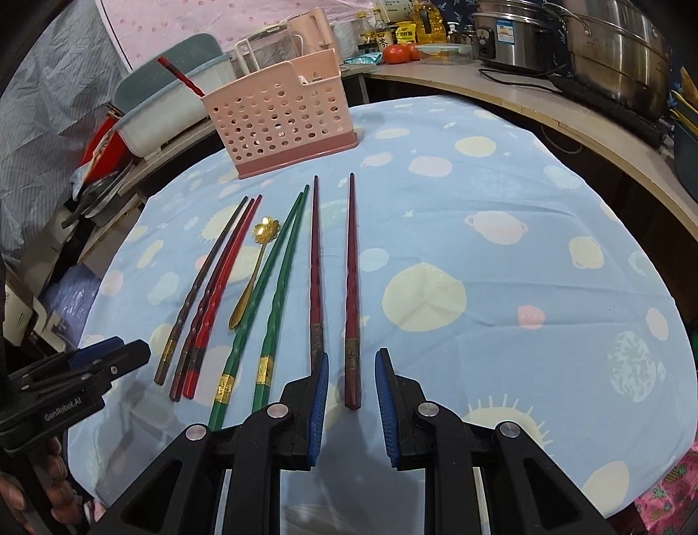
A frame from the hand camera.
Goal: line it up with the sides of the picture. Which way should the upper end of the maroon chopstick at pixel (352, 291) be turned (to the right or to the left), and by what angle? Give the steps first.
Ends: upper (352, 173); lower (352, 410)
Result: 0 deg
